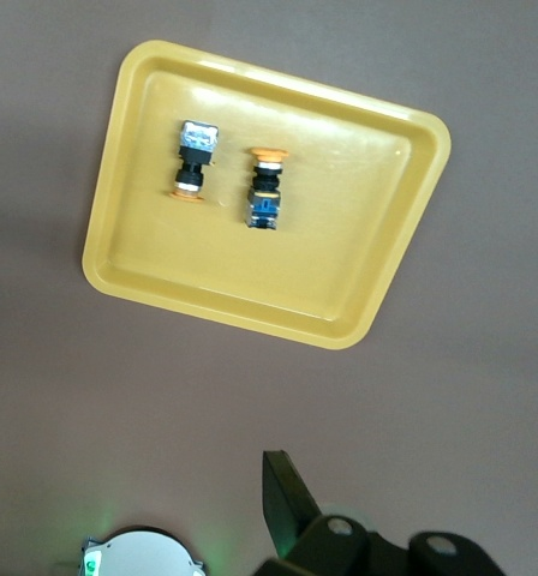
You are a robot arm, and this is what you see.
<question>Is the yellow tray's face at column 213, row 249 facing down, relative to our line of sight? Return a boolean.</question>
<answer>true</answer>
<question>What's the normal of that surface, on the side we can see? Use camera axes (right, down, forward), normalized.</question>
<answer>[0.16, 0.36, -0.92]</answer>
